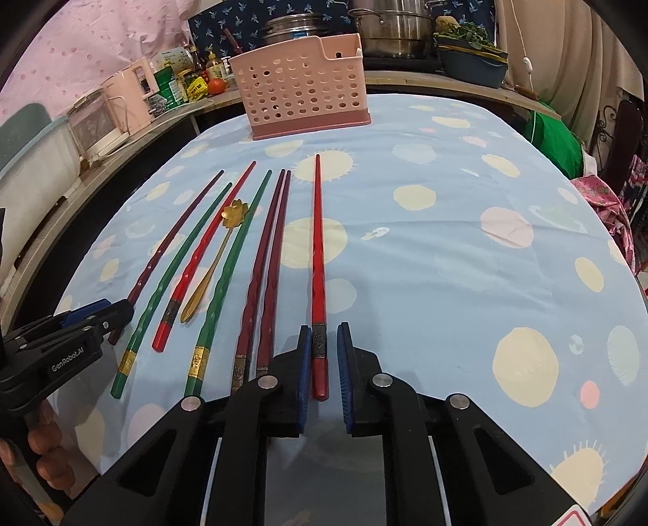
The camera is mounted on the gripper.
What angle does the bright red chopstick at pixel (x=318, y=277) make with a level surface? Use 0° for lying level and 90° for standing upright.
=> 1°
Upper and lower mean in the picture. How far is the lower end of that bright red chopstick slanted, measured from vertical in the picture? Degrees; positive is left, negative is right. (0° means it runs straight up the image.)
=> -1
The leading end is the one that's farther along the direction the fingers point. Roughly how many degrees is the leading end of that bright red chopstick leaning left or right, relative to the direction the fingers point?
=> 2° left
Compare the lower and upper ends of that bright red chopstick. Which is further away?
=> the upper end
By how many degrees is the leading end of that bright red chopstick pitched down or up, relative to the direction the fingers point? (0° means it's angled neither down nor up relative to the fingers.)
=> 36° up
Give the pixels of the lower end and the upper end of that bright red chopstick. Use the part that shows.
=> (x=320, y=401) and (x=317, y=154)
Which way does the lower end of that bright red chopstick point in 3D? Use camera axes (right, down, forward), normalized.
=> x=0.02, y=0.75, z=-0.66
